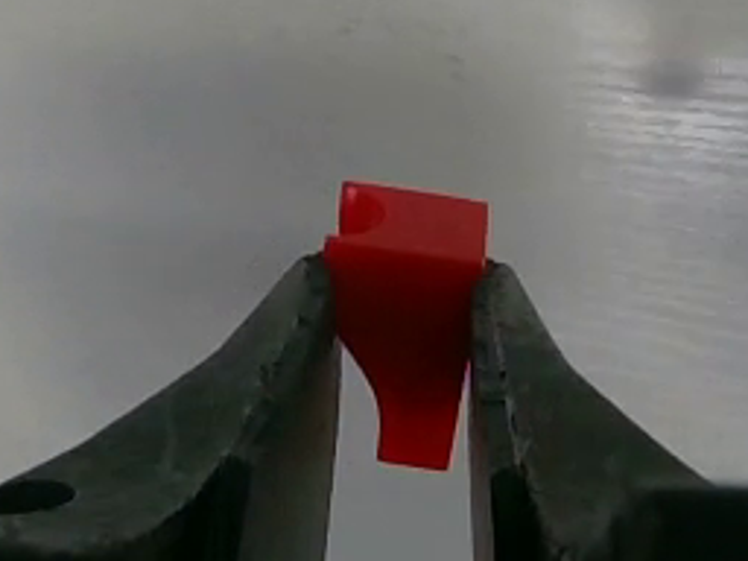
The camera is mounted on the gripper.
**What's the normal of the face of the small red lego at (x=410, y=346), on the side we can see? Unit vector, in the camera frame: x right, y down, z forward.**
[-0.10, 0.61, -0.79]

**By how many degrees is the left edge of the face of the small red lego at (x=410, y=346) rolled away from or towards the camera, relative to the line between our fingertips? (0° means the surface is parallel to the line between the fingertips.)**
away by 2°

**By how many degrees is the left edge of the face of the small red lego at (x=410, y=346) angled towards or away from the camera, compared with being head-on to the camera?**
away by 6°

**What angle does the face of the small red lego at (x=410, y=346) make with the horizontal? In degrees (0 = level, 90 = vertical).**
22°

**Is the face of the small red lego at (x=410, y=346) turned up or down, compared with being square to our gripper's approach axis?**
up

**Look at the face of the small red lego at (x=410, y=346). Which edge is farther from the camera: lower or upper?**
lower

